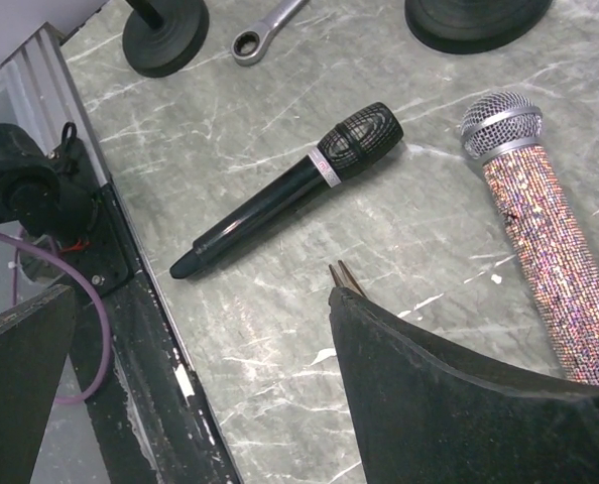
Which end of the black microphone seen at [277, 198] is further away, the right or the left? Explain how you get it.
Ends: right [395, 117]; left [169, 273]
Axis, left to right (right, down, forward): (0.83, -0.54, -0.17)
Result: The left end

